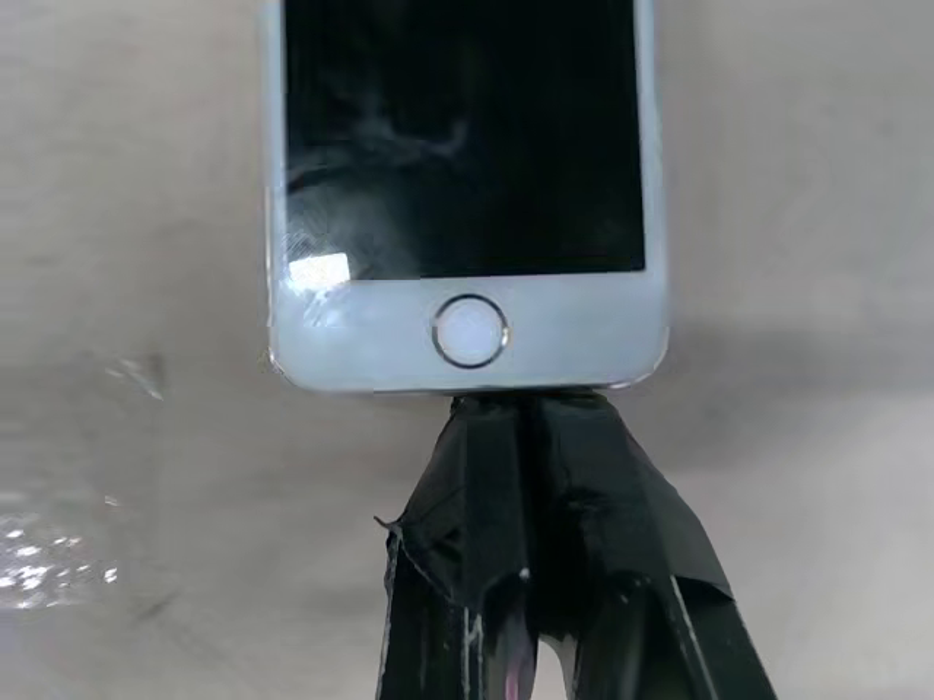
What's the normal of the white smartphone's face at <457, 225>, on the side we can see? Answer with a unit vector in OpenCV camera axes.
(0.04, 0.07, -1.00)
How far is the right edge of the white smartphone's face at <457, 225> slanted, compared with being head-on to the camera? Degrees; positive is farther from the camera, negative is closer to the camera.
1
